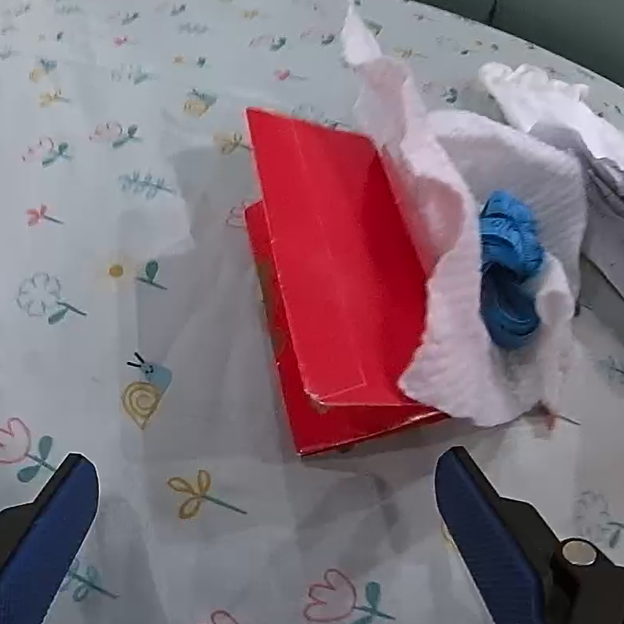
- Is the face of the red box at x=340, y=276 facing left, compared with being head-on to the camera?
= no
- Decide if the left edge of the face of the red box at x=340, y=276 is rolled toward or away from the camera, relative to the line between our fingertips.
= toward the camera
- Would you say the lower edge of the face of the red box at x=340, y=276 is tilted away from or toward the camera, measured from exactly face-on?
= toward the camera
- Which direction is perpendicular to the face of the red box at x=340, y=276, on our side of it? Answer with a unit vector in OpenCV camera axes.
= x=0.39, y=-0.51, z=-0.77
